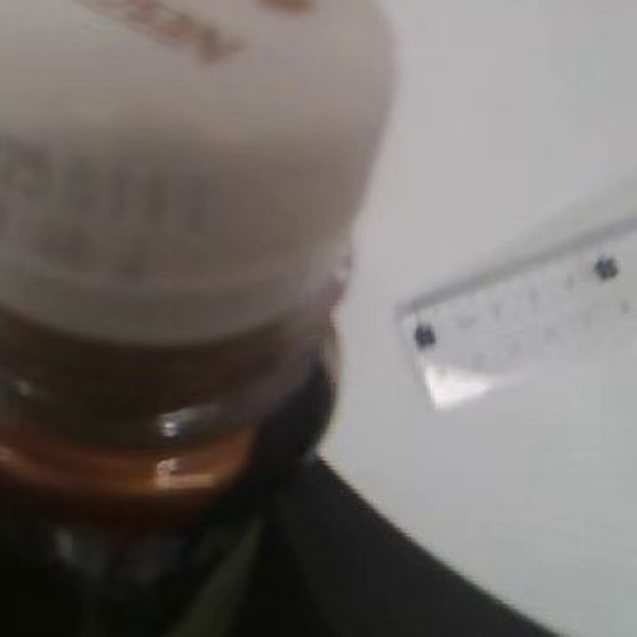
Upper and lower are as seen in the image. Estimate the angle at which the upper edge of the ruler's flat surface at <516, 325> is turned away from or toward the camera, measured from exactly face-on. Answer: toward the camera by 4 deg
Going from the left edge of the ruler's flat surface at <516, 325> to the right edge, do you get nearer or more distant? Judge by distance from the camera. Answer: more distant
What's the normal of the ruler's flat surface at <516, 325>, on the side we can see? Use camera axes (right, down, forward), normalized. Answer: (0.20, 0.06, -0.98)
